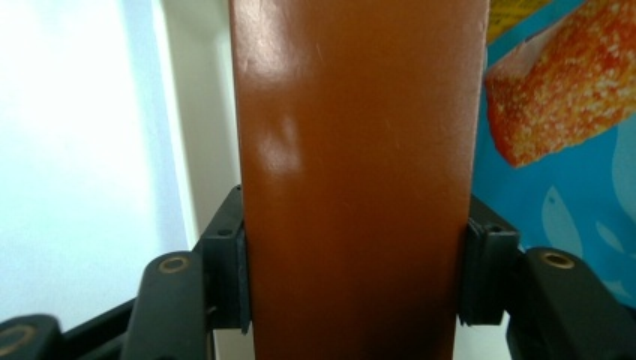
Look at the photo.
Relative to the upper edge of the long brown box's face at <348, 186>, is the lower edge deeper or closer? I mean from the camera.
deeper
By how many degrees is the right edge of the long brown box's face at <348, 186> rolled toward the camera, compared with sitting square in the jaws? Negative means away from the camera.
0
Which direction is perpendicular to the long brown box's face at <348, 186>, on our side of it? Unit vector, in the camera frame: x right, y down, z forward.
[0.00, 0.12, -0.99]
